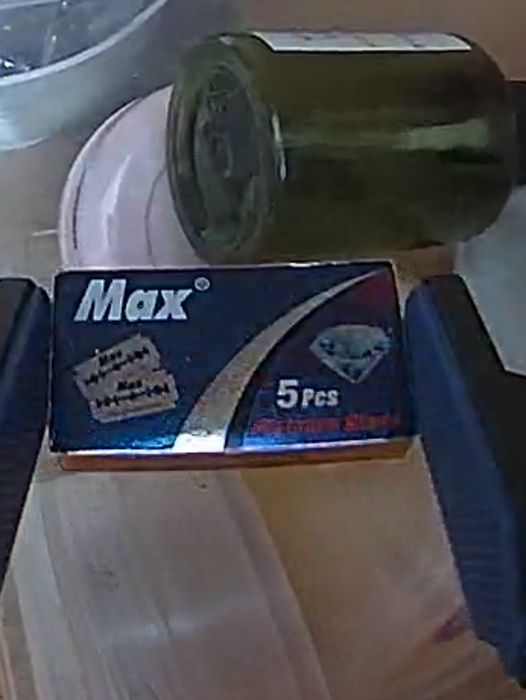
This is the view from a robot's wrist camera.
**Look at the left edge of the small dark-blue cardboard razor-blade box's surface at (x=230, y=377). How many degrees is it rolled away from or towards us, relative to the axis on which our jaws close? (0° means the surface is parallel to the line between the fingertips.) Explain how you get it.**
Normal (right, down, forward): (0.04, -0.32, -0.95)
Line between the fingertips: (1.00, 0.00, 0.04)
Result: 0°.

